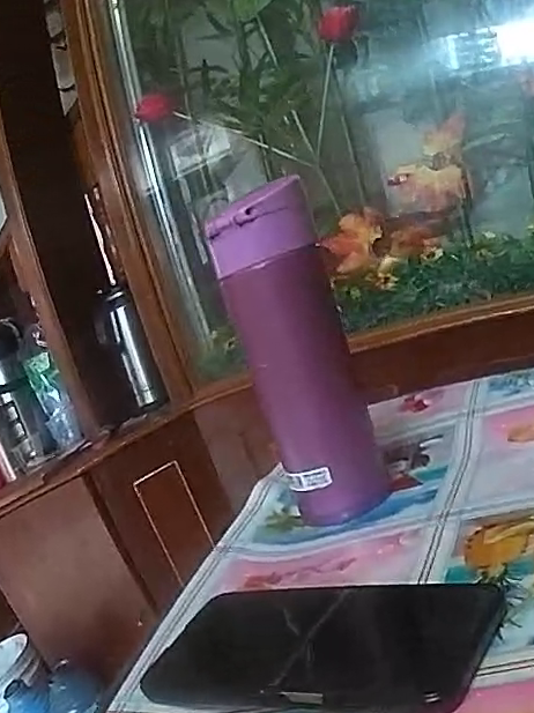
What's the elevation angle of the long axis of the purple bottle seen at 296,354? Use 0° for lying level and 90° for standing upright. 89°
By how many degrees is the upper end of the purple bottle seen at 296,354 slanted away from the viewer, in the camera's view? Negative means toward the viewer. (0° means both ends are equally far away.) -7
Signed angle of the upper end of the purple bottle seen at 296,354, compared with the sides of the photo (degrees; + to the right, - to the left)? -17
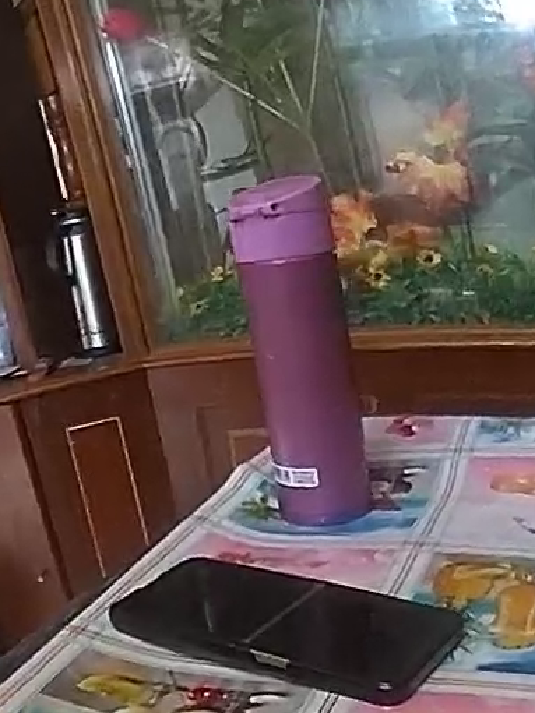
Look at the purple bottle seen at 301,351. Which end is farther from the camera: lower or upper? the lower end
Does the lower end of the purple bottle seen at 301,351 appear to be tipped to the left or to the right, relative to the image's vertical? to the right
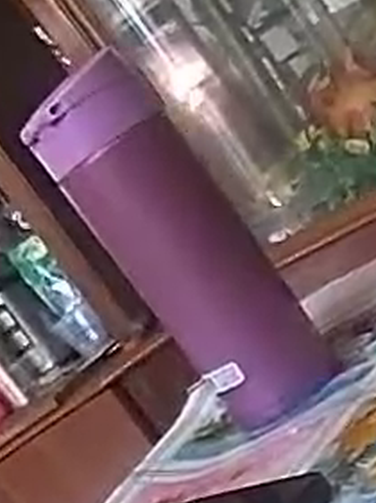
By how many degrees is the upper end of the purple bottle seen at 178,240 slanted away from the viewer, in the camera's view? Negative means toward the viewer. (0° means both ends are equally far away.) -1
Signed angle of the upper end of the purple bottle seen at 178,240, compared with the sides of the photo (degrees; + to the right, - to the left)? -37
